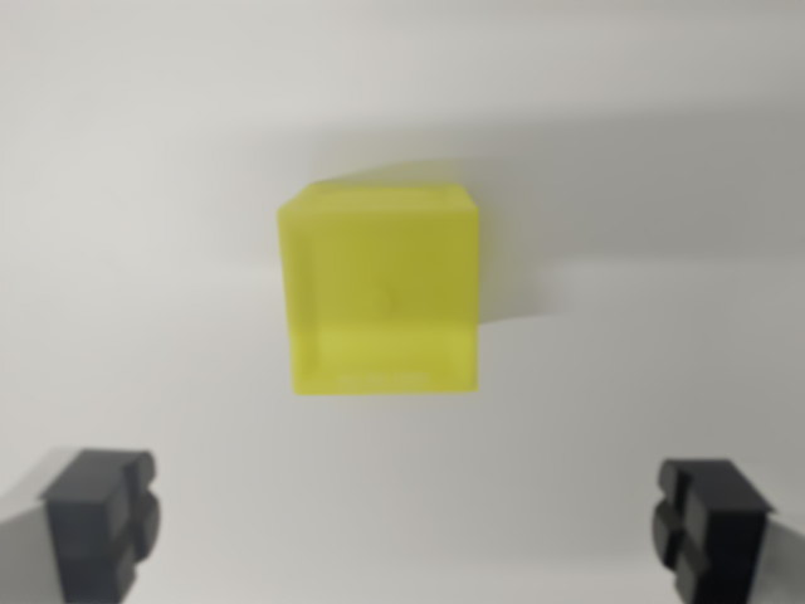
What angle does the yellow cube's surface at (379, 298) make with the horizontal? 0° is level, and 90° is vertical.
2°.

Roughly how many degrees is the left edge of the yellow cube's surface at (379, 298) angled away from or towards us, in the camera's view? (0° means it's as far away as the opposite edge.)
Away by 2°.

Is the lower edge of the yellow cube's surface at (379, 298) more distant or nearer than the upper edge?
More distant.

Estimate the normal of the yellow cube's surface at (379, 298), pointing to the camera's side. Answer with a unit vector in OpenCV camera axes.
(0.01, 0.29, -0.96)

